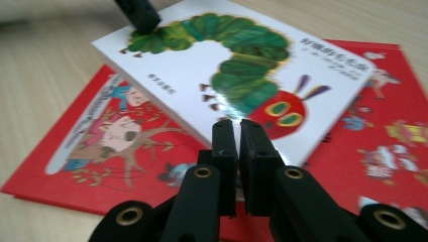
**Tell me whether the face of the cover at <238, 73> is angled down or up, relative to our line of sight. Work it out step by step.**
Normal (right, down, forward): (-0.02, -0.58, -0.81)
Result: up

